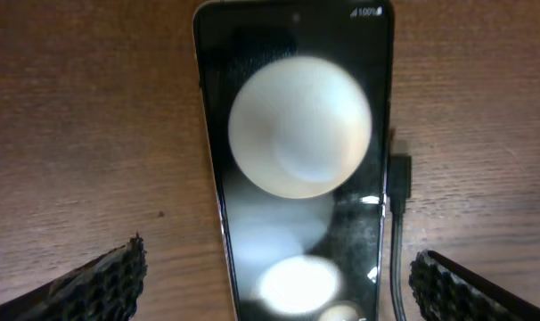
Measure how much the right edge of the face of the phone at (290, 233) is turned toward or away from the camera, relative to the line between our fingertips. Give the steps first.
Normal (right, down, forward): [0.04, 0.28, -0.96]
Line between the fingertips: [1.00, 0.01, -0.05]
Result: Away from the camera by 5 deg.
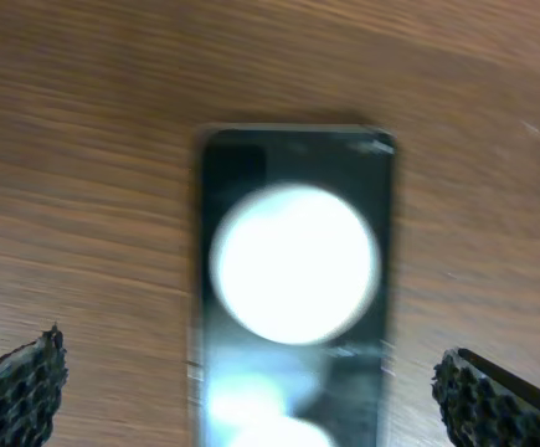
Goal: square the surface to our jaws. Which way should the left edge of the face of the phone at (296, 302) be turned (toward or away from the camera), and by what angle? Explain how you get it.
Normal (right, down, forward): [0.13, 0.08, -0.99]
Line between the fingertips: [1.00, 0.01, 0.03]
Result: Turn it away from the camera by 6 deg.
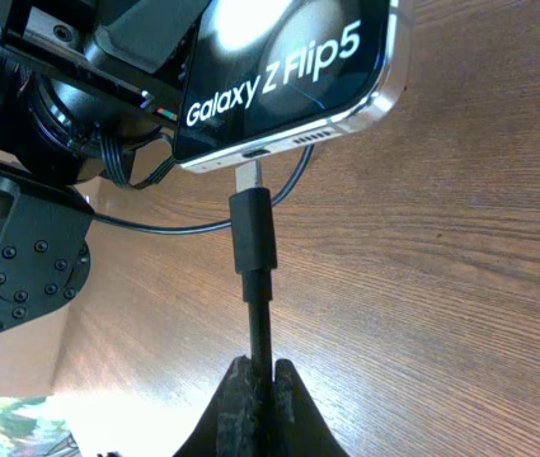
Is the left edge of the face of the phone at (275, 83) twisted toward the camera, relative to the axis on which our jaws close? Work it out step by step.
Normal (right, down, forward): [-0.72, -0.20, -0.67]
Line between the fingertips: [1.00, 0.01, 0.00]
Result: No.
